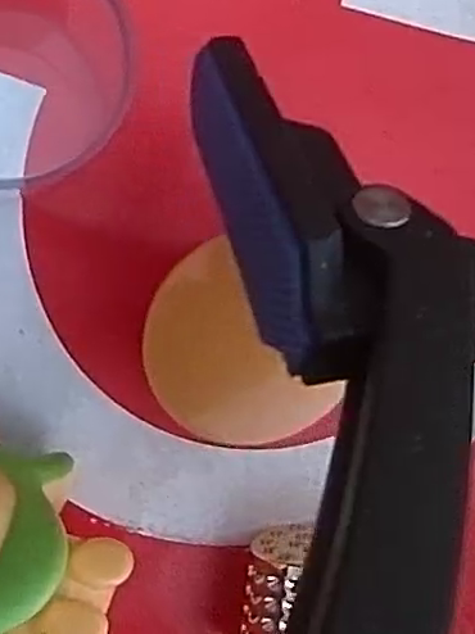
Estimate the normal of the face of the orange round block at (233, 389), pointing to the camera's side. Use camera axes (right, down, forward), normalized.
[0.16, 0.29, -0.94]
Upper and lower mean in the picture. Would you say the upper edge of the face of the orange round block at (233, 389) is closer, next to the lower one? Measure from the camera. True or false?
True.
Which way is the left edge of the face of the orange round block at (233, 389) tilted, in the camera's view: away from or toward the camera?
Toward.
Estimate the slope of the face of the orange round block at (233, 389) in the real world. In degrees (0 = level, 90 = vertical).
13°.
